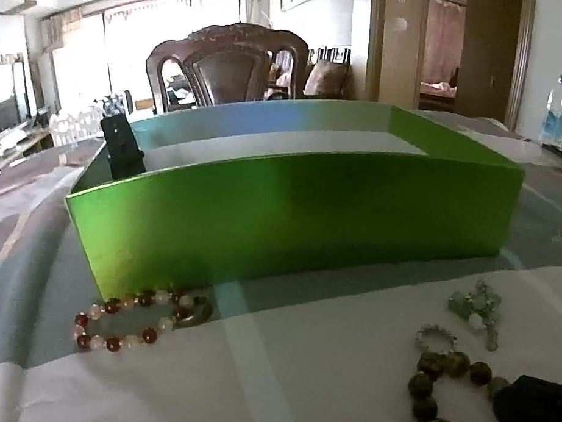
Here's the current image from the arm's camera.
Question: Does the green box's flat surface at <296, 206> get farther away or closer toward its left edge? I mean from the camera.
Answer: Closer

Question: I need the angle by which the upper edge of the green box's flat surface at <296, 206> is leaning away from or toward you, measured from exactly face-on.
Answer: Toward by 25°

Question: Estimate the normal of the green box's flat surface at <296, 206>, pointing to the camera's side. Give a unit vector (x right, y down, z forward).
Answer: x=0.23, y=0.41, z=-0.88

